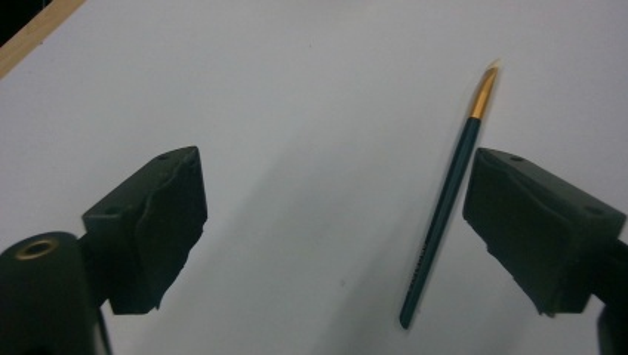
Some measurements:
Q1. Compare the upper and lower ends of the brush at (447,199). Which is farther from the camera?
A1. the upper end

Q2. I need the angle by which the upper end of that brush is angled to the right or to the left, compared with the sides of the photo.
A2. 19° to the right

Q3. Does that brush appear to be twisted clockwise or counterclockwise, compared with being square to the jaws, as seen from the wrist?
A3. clockwise

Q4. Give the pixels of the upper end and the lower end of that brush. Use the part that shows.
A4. (493,64) and (402,327)

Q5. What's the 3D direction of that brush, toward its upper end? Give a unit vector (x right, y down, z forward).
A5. [0.42, -0.87, 0.27]

